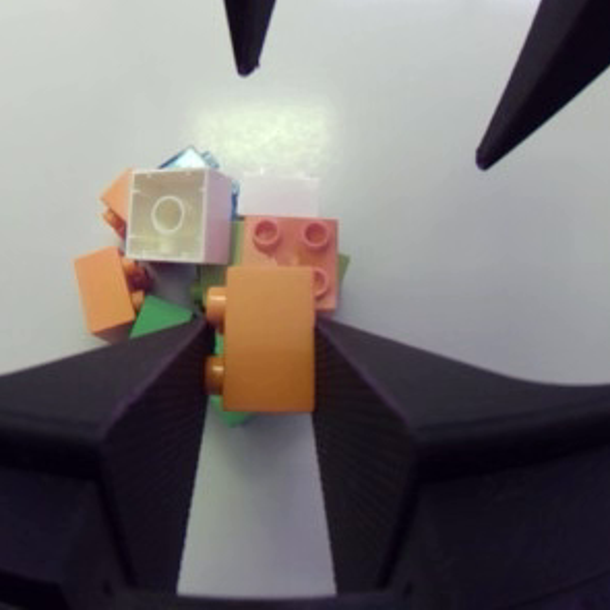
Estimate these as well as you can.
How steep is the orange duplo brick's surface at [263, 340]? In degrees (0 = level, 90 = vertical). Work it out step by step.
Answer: Normal (right, down, forward): x=0.10, y=-0.11, z=-0.99
Up: x=0.04, y=-0.22, z=-0.97
Result: 7 deg
